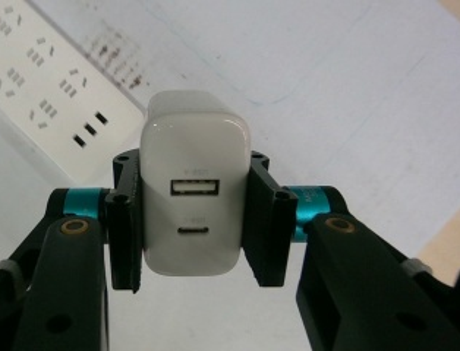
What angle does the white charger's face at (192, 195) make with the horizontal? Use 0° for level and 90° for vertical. 20°.
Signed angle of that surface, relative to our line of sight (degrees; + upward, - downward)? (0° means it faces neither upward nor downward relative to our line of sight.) -22
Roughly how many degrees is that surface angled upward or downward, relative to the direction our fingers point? 0°.
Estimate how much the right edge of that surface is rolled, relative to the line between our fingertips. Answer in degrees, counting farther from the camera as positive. 1
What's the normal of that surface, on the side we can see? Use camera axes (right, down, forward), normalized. [0.24, 0.31, -0.92]
